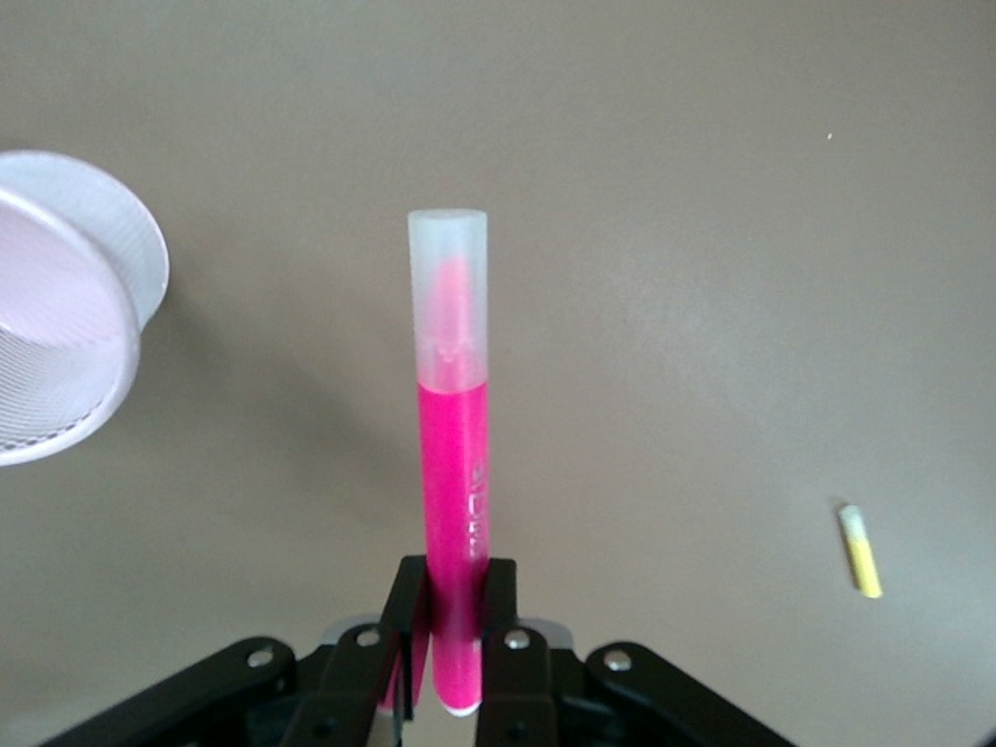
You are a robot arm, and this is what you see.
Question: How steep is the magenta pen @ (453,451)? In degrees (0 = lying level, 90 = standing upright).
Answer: 6 deg.

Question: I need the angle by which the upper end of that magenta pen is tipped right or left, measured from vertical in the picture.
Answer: 2 deg left.

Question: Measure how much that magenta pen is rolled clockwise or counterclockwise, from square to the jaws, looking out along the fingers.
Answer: 0 deg.

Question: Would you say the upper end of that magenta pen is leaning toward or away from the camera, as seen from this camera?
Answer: Toward the camera.

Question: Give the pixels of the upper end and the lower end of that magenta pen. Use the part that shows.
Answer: (445,210) and (463,715)

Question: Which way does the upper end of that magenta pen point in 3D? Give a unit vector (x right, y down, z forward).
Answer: (-0.01, -0.95, -0.31)

